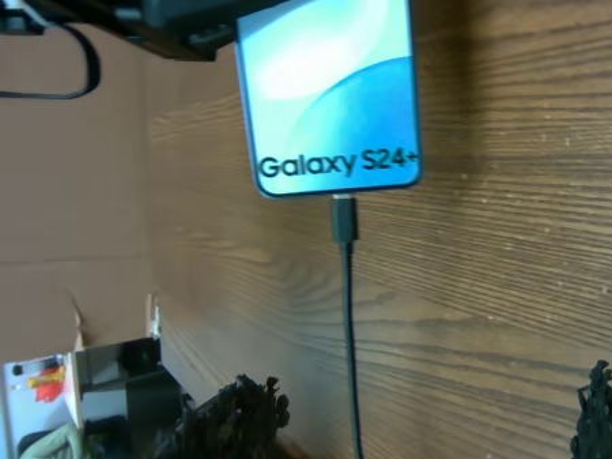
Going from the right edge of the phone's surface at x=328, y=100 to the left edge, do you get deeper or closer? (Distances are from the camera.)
Deeper
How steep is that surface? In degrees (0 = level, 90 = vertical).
47°
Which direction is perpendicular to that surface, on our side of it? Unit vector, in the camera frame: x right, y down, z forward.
x=-0.24, y=0.16, z=-0.96
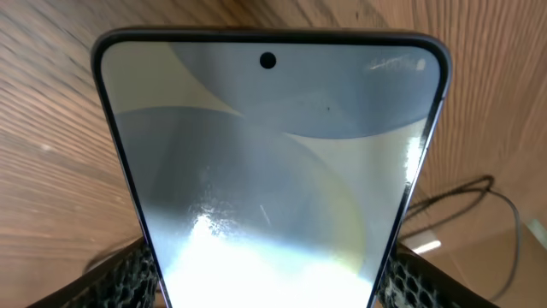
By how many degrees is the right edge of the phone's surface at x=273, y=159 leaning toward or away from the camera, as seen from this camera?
3° toward
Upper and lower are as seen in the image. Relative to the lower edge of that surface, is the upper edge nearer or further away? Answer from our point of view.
Nearer
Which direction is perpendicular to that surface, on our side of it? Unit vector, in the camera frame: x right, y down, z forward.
x=-0.04, y=0.47, z=-0.88
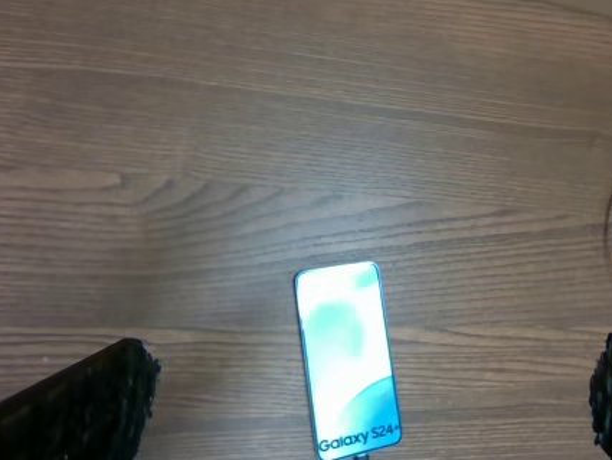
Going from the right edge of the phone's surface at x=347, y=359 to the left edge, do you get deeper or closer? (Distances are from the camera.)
Closer
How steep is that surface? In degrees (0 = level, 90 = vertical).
1°
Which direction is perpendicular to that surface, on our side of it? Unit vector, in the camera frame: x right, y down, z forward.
x=0.13, y=-0.13, z=-0.98
